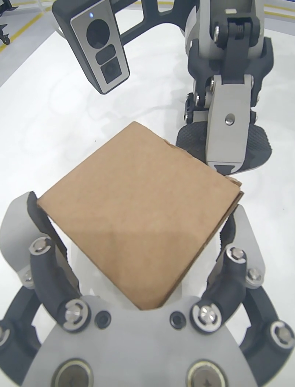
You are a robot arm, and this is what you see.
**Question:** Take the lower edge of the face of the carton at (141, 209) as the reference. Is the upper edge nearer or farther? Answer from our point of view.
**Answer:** Farther

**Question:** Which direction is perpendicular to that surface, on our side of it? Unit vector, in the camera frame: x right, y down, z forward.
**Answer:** x=0.02, y=-0.45, z=-0.89

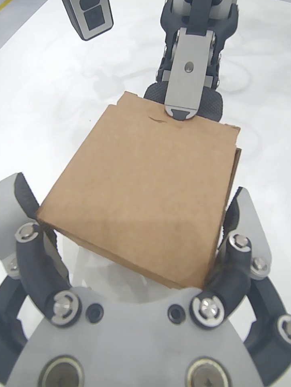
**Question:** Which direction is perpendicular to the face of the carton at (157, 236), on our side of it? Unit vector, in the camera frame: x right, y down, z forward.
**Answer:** x=0.16, y=-0.29, z=-0.94

